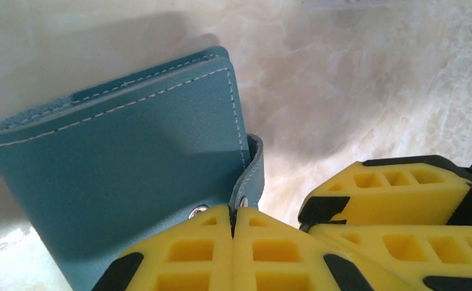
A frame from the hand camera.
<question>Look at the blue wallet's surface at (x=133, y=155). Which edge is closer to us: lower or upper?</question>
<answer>the upper edge</answer>
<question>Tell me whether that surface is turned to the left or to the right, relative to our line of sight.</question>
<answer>to the right</answer>
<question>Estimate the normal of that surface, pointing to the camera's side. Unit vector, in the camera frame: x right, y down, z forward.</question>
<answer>(0.54, 0.31, -0.79)</answer>
